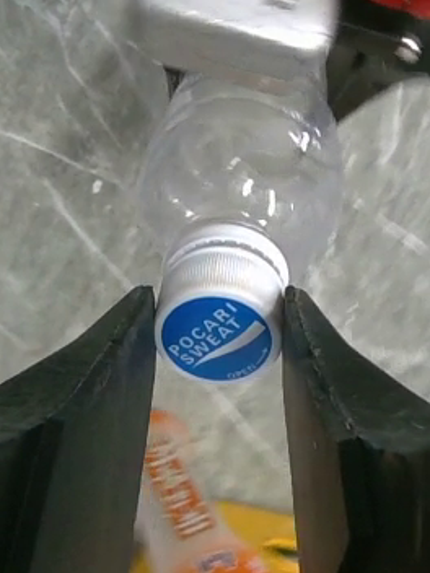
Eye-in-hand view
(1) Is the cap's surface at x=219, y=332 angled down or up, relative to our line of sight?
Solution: Down
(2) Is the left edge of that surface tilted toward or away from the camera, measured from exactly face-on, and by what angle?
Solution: 3° away
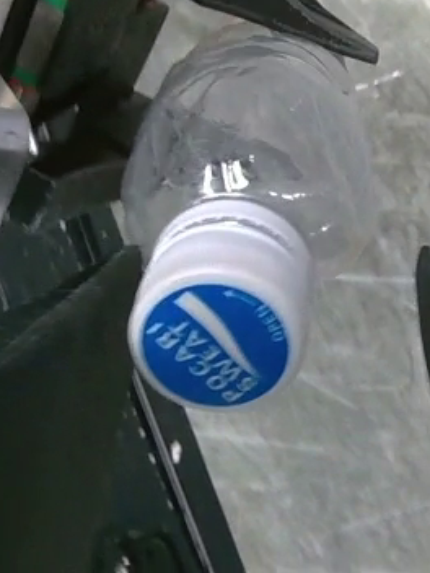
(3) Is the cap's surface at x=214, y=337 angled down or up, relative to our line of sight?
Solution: Down
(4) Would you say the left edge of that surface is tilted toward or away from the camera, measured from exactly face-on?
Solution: Away
